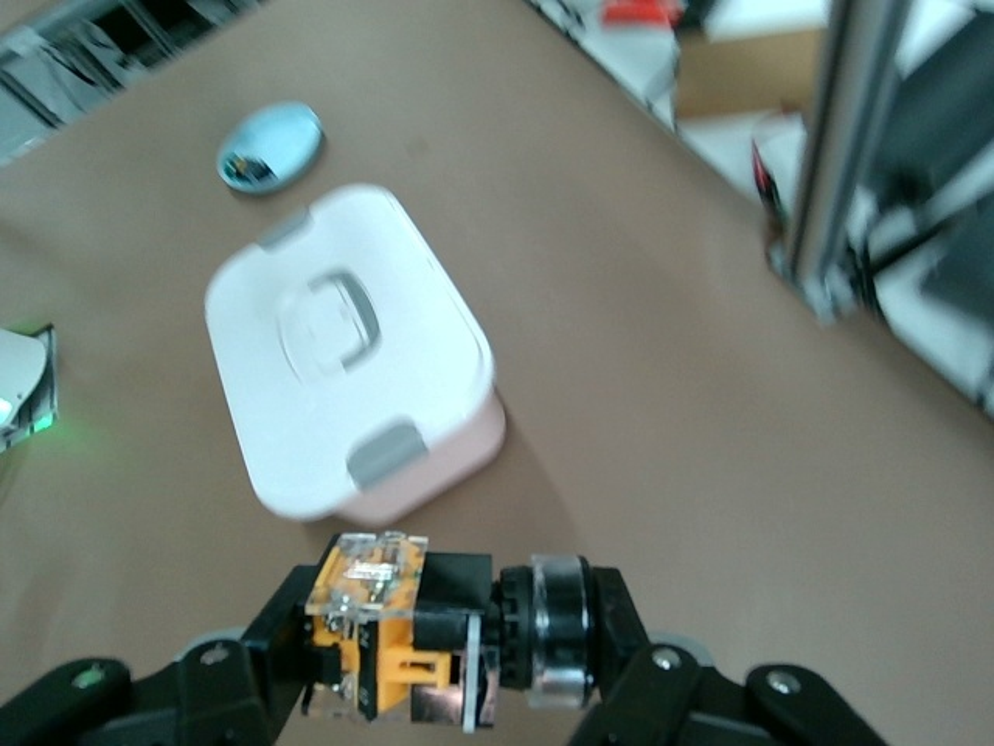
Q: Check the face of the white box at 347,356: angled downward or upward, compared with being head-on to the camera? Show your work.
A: Normal (right, down, forward): [-0.28, -0.45, -0.85]
Result: Up
